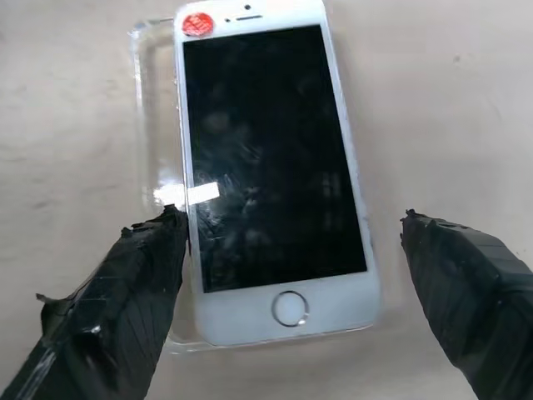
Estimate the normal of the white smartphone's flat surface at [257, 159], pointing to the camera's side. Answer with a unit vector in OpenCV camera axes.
x=0.02, y=-0.23, z=-0.97
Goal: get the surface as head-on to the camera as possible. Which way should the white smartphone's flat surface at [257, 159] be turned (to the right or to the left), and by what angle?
0°
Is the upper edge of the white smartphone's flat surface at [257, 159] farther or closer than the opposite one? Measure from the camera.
farther
